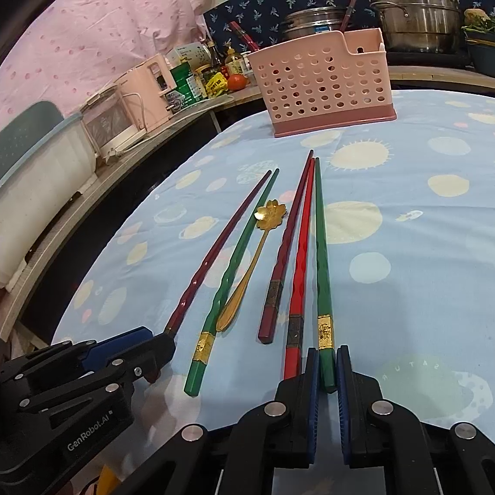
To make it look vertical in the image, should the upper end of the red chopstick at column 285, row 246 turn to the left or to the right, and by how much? turn it left by 14°
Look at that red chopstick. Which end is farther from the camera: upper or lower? upper
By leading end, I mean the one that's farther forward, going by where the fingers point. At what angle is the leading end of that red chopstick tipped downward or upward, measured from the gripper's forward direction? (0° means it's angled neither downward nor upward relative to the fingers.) up by 37°
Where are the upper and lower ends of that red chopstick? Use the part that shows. column 311, row 150 and column 264, row 343
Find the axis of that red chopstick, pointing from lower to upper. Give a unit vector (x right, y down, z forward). (0.25, -0.68, 0.69)
